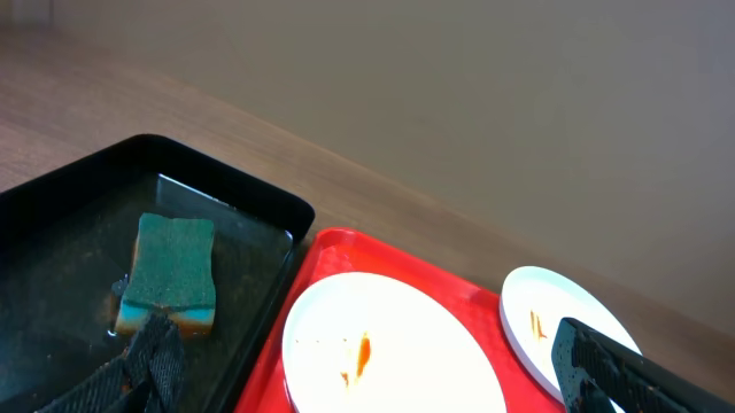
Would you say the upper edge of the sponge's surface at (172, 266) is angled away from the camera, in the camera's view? Yes.
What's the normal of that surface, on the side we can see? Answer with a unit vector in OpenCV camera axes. x=0.38, y=-0.76, z=-0.53
